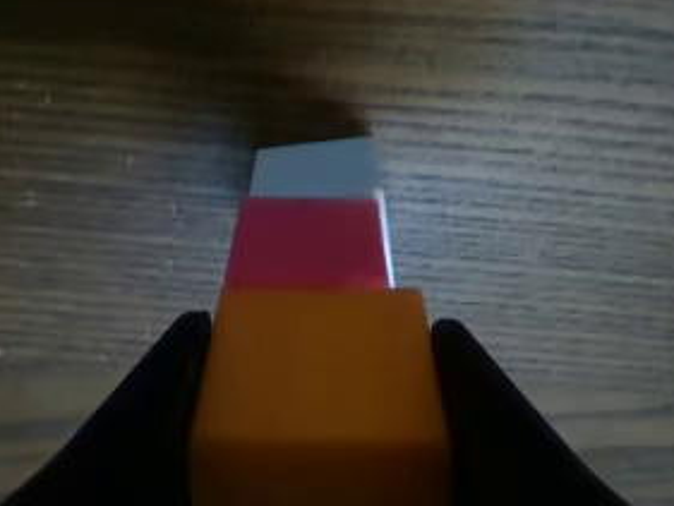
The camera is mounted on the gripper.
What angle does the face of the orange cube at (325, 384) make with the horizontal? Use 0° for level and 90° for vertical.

84 degrees

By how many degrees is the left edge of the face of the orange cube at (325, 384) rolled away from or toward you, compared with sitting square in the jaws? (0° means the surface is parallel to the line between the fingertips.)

2 degrees toward me

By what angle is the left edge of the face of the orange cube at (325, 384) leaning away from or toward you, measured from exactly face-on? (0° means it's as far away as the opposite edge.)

3 degrees toward me

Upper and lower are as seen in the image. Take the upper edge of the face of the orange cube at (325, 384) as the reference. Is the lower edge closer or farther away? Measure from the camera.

closer

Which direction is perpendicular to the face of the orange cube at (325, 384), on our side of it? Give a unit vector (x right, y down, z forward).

(0.05, -0.82, -0.57)

